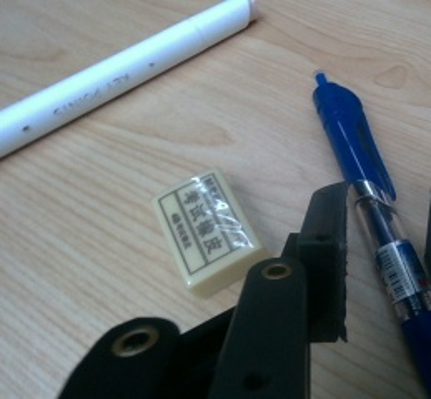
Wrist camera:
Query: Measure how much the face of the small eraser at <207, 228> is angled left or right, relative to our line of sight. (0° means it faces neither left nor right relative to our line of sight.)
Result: Left by 22 deg.
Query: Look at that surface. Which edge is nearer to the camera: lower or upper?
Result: Lower.
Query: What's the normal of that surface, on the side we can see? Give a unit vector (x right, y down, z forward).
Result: (-0.32, -0.46, -0.83)
